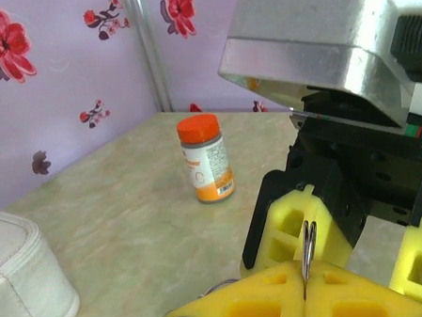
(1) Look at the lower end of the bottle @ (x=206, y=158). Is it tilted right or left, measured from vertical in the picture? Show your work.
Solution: Ends: lower (x=216, y=201); upper (x=196, y=115)
Result: Right
